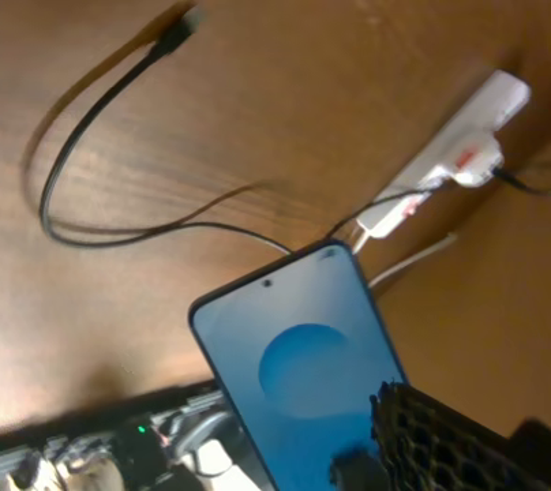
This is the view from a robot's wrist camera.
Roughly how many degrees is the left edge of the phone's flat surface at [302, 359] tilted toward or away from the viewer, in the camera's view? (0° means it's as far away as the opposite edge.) 16 deg toward.
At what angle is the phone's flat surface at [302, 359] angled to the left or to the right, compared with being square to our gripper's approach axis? 0 deg.
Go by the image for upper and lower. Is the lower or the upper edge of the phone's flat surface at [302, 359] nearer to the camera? Upper.
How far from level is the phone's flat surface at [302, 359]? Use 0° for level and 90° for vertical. 50 deg.
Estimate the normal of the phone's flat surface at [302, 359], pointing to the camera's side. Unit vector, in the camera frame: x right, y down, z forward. (0.22, 0.19, -0.96)
